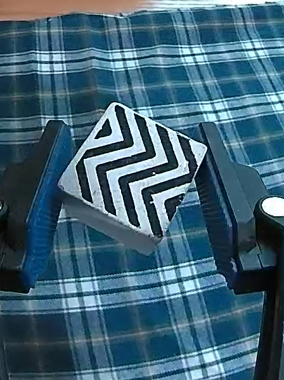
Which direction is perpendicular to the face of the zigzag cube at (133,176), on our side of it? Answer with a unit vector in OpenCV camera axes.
x=0.10, y=-0.48, z=-0.87

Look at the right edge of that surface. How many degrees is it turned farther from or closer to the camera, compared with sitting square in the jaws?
4 deg farther from the camera.

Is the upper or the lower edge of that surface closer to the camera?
The lower edge.

